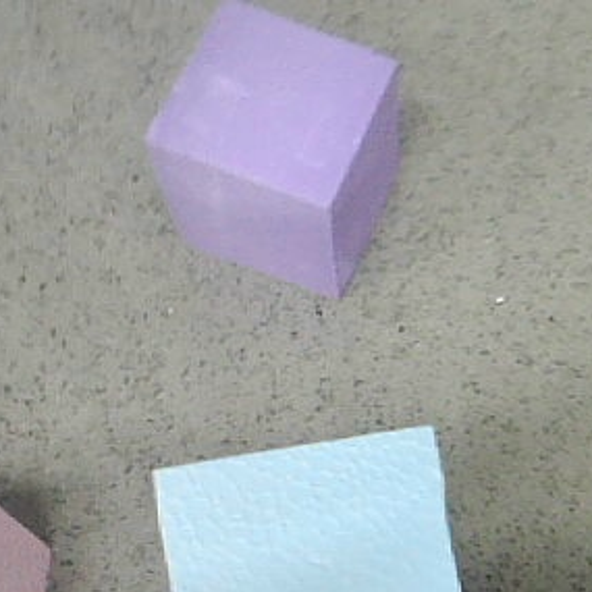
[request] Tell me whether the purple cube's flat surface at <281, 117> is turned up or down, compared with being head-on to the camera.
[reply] up
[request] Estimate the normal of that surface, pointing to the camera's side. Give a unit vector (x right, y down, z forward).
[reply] [-0.07, -0.46, -0.89]
